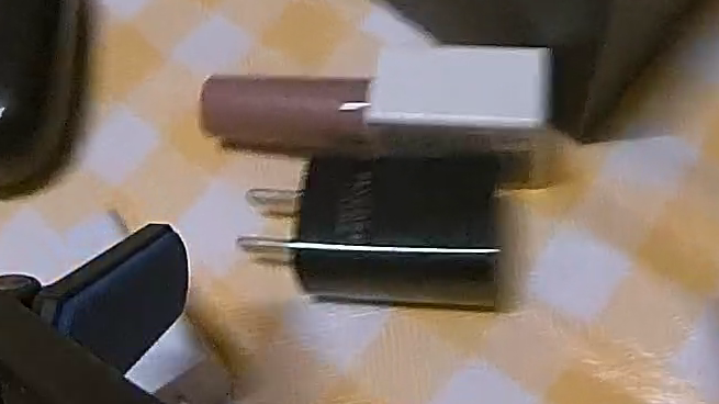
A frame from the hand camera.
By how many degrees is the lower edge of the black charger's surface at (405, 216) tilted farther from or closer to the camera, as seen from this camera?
24° closer
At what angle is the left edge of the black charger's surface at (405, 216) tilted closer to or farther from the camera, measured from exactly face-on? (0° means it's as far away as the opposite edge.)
6° farther
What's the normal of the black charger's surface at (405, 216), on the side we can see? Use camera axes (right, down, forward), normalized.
x=-0.14, y=-0.43, z=-0.89
